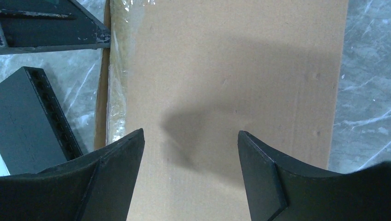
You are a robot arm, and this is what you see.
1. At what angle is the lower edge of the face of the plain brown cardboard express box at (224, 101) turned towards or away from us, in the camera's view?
2 degrees away
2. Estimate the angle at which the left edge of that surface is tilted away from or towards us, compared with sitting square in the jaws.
13 degrees away
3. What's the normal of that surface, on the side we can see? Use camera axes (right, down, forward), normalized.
x=-0.25, y=0.08, z=-0.96
